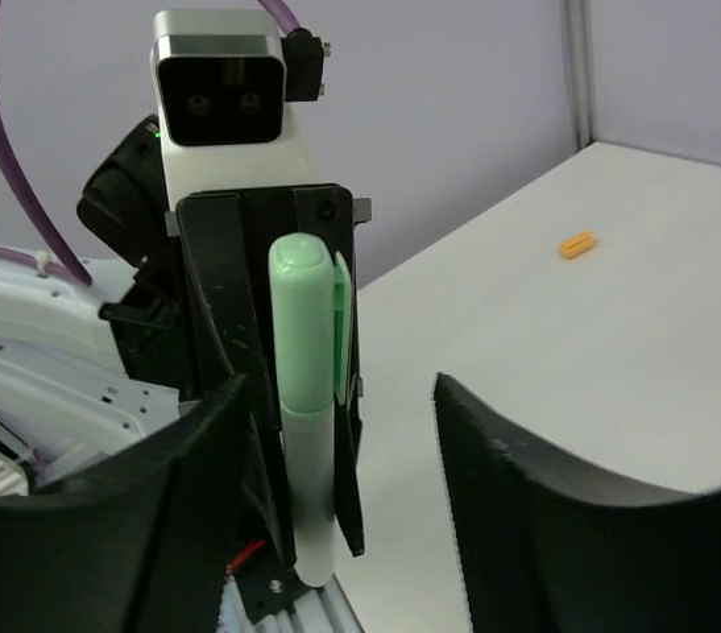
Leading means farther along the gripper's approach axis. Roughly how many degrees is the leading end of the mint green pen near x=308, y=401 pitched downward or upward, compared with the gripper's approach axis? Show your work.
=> Ends: upper x=303, y=233; lower x=314, y=586
Axis, lower to upper (right, down, forward): (0.02, -0.89, -0.46)
Fingers: (-0.02, -0.76, 0.65)
Result: 68° up
